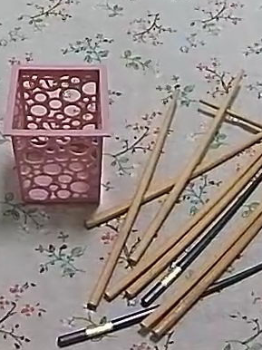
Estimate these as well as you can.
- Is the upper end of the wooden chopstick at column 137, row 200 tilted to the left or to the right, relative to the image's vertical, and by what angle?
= 21 degrees right.
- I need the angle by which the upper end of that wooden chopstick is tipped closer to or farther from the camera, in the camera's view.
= 34 degrees farther.
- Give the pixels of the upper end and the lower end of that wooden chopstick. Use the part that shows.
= column 178, row 88 and column 91, row 309
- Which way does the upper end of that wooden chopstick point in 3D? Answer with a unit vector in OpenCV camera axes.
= (0.30, -0.77, 0.57)
